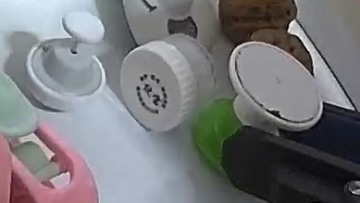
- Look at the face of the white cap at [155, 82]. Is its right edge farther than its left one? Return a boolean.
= False
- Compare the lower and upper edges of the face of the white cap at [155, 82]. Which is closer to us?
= Upper.
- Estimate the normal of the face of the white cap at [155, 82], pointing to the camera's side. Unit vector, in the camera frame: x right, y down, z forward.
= x=-0.60, y=0.34, z=-0.72
